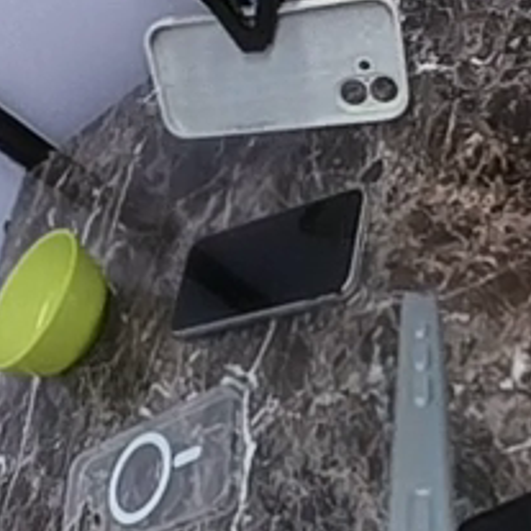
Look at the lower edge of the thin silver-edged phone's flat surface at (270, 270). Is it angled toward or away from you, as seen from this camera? toward
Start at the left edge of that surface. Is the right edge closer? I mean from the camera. yes
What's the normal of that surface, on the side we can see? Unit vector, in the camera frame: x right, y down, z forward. (-0.67, -0.47, -0.58)
